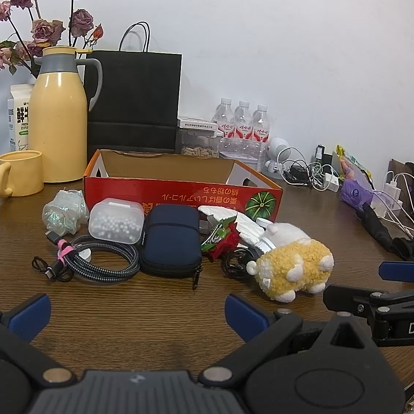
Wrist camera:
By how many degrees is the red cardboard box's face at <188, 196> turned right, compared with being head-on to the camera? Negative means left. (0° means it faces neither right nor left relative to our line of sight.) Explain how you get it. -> Normal (right, down, forward): [0.27, 0.39, -0.88]
Result: 13
